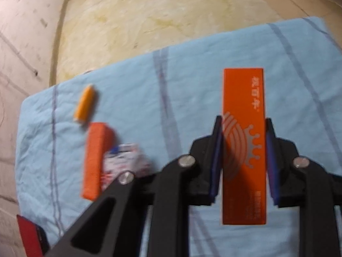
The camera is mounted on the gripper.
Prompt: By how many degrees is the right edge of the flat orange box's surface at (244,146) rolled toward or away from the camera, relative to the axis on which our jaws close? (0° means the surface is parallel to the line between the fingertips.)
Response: 0°

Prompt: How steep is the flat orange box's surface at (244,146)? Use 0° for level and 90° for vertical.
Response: 8°

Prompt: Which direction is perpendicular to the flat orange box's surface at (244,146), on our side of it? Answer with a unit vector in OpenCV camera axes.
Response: (-0.33, -0.13, -0.94)

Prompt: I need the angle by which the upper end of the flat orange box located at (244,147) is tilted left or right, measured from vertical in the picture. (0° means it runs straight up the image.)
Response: left by 1°

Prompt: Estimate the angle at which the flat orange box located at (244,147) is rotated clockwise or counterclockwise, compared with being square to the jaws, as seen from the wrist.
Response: counterclockwise by 1°

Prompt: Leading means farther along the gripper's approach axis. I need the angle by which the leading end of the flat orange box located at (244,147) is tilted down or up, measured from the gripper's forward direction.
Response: up by 52°

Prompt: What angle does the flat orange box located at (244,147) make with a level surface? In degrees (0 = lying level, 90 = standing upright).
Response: 7°

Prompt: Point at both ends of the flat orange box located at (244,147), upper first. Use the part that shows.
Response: (243,67) and (245,225)

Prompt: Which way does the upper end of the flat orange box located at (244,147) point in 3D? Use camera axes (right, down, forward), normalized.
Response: (0.08, -0.99, 0.12)

